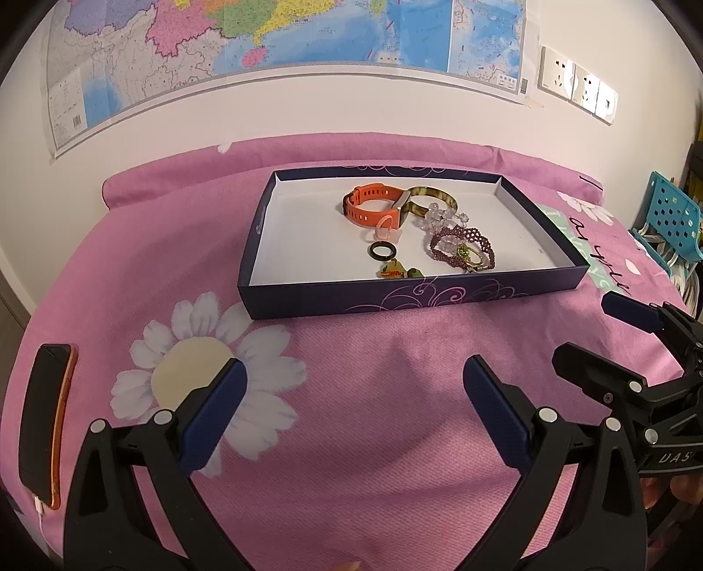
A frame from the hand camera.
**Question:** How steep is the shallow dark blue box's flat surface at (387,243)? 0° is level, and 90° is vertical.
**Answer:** 1°

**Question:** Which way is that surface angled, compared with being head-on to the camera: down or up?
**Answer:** up

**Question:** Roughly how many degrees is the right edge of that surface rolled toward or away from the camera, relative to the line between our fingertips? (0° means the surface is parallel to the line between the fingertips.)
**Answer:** 1° away

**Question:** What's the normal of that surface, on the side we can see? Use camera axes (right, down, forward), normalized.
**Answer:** (0.03, -0.68, -0.73)

